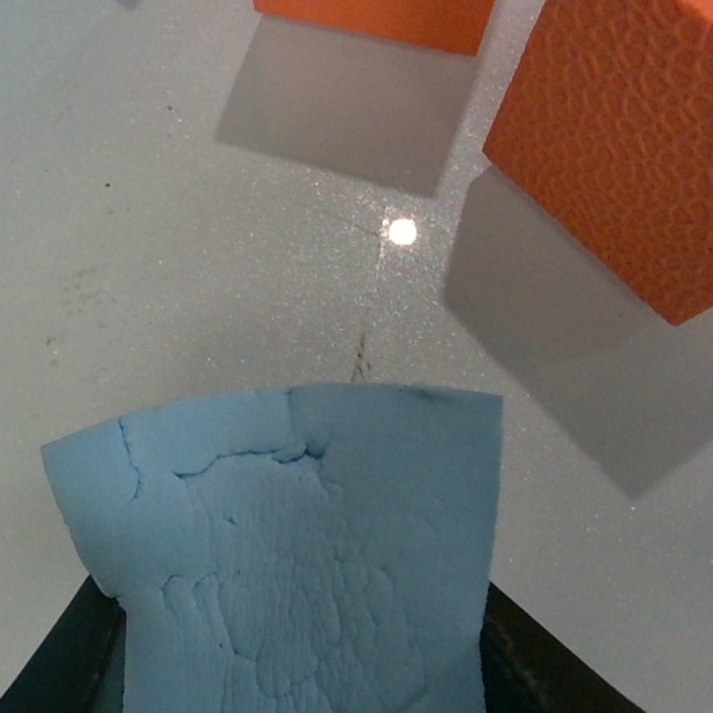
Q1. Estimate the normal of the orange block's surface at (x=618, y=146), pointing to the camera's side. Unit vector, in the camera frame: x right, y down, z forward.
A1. (-0.77, 0.62, -0.18)

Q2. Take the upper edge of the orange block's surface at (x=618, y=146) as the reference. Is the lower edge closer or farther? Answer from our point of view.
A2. Farther.

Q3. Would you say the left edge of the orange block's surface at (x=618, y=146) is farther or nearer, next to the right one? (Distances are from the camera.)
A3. Farther.

